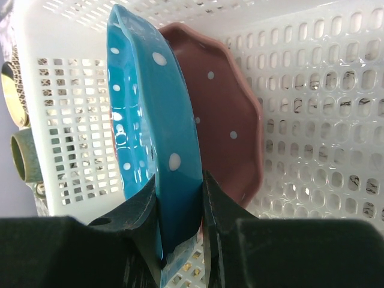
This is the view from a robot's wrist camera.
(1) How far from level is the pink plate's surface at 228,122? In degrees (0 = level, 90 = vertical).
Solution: 2 degrees.
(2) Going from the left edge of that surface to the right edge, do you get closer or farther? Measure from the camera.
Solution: Closer.
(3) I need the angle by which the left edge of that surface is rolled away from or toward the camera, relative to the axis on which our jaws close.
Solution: Away from the camera by 41 degrees.
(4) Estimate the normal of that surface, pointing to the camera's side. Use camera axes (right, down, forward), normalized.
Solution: (-0.66, 0.16, -0.73)
